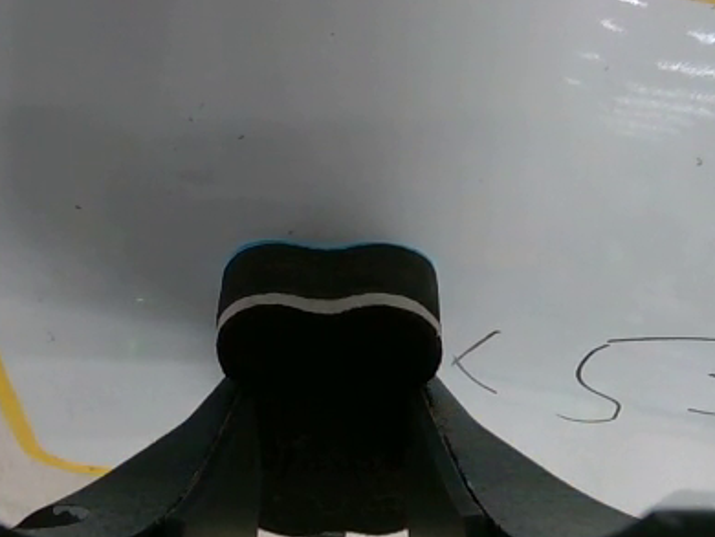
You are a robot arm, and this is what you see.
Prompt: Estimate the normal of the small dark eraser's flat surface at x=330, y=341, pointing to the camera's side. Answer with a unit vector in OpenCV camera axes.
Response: [0.12, 0.46, -0.88]

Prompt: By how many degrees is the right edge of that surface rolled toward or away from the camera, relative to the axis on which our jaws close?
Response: 6° away.

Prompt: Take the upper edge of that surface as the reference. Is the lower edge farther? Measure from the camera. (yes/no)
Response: Yes.

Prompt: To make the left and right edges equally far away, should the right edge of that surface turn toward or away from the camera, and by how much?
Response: Turn it 6° toward the camera.

